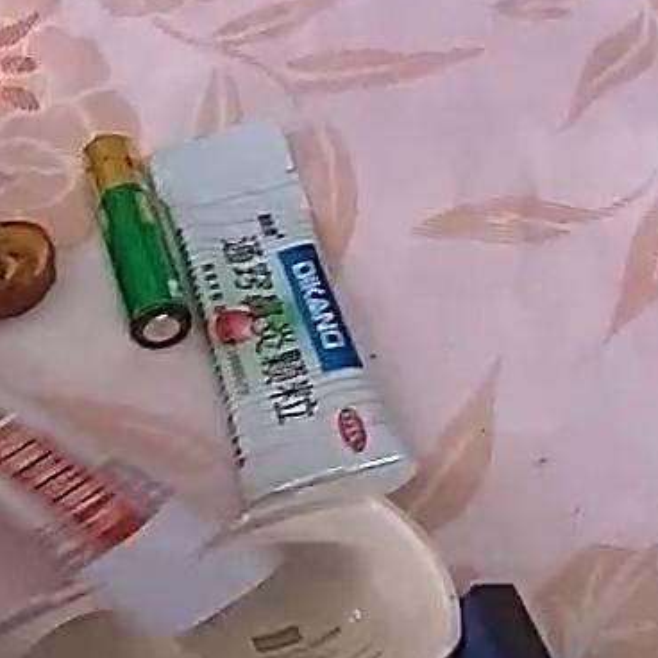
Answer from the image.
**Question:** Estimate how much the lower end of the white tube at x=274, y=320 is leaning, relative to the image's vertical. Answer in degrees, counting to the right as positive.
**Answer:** 17

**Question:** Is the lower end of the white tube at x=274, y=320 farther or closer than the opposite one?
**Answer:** Closer.

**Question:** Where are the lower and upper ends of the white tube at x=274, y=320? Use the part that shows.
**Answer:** x=333, y=513 and x=213, y=128

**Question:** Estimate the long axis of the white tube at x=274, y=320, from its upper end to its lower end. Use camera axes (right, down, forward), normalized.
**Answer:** (0.26, 0.74, -0.63)

